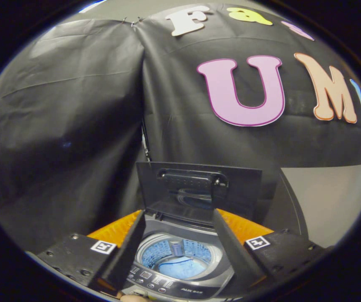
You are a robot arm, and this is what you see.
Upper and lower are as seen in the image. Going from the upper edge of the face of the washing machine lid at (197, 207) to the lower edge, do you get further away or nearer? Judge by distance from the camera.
further away
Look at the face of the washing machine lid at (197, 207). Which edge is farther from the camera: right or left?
left
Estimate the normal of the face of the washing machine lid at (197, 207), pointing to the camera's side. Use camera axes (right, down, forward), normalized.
x=-0.41, y=0.20, z=-0.89
